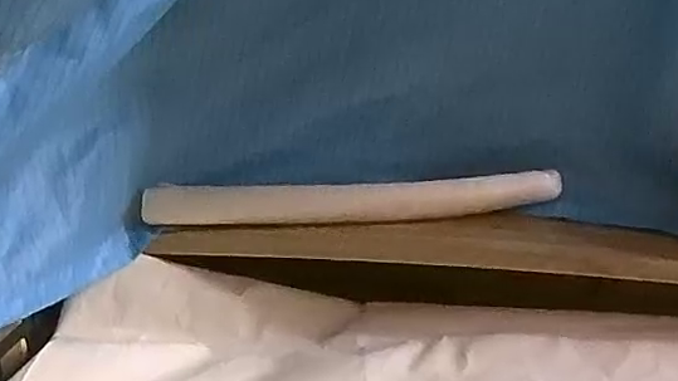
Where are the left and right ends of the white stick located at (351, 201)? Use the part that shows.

(142, 217) and (561, 196)

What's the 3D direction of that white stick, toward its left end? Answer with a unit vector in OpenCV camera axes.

x=-1.00, y=0.03, z=-0.07

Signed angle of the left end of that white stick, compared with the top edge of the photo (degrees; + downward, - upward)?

3

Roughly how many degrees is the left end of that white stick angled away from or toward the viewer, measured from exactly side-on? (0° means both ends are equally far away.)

5 degrees toward the viewer

